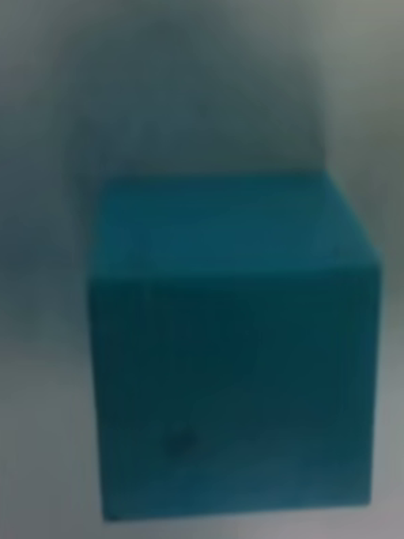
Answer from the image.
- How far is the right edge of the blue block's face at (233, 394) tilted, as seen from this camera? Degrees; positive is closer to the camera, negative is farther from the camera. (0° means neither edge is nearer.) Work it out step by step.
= Normal (right, down, forward): [0.06, 0.38, -0.92]
Result: -6
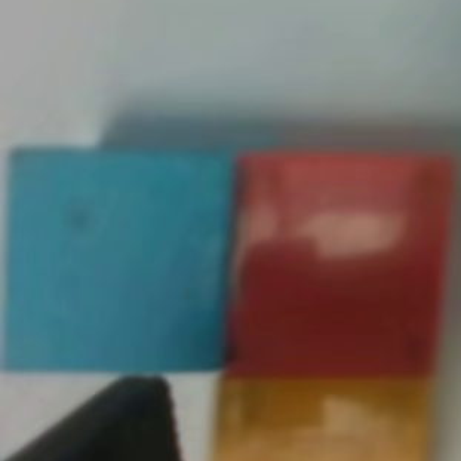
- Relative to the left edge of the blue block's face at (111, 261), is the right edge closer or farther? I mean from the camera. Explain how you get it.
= Normal (right, down, forward): [-0.15, 0.06, -0.99]
Result: closer
